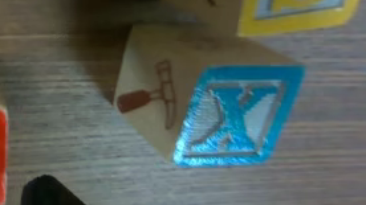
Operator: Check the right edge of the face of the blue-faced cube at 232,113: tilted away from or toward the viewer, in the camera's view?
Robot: away from the viewer
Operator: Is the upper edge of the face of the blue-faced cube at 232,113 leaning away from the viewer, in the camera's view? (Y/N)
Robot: N
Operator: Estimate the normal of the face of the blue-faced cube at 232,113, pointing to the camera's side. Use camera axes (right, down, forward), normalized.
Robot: x=0.53, y=0.48, z=-0.70
